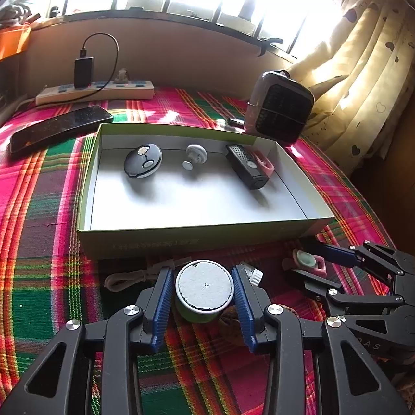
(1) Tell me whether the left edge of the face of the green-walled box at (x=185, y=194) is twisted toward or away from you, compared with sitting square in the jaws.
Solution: toward
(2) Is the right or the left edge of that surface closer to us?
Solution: left
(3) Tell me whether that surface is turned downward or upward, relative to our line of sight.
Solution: up
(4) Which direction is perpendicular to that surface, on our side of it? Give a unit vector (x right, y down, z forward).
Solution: x=0.29, y=-0.64, z=-0.71
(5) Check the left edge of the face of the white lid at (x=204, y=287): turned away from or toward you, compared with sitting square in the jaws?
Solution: toward
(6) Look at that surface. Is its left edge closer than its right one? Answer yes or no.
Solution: yes
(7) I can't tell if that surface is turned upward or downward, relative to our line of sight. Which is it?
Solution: up
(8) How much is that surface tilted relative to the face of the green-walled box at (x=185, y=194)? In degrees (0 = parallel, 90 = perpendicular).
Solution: 6 degrees
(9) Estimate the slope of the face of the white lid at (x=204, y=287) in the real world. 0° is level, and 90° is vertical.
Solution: 5 degrees
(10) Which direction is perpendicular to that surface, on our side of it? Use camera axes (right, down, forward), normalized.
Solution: x=0.19, y=-0.68, z=-0.70
